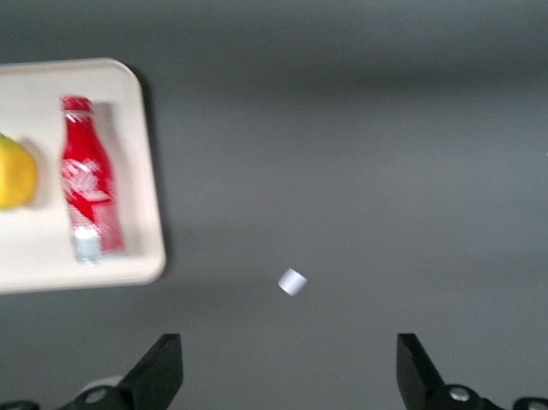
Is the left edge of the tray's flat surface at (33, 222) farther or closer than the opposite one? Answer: farther
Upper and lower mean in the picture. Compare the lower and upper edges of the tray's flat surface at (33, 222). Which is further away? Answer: the lower edge
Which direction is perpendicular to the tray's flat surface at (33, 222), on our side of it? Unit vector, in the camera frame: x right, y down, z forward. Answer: [-0.07, 0.14, -0.99]
